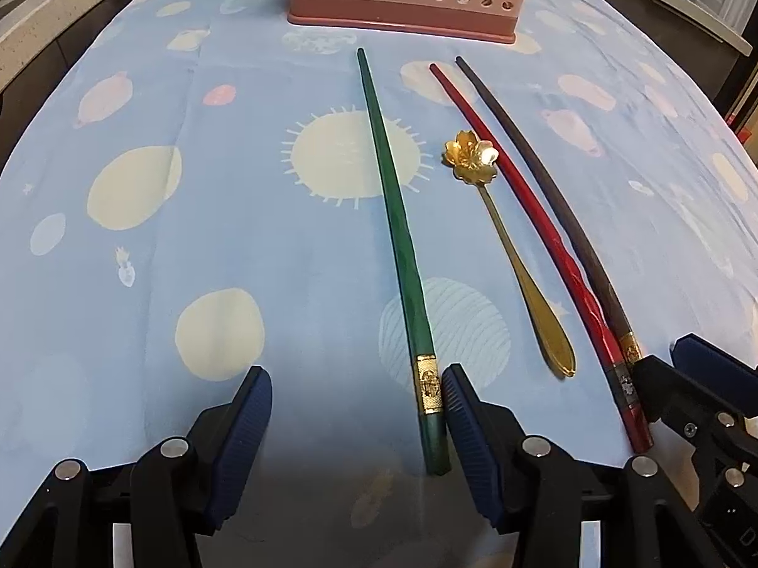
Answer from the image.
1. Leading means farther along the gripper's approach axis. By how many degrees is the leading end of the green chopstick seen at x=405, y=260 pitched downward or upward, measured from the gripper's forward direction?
up by 45°
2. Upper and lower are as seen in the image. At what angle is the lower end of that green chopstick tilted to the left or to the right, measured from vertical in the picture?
right by 11°
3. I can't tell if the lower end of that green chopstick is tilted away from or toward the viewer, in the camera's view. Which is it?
toward
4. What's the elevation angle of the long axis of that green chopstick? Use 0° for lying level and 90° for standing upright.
1°
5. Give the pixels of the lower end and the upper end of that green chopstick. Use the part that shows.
x=440, y=475 and x=358, y=48
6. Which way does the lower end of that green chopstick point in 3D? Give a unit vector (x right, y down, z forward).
[0.13, 0.88, -0.46]
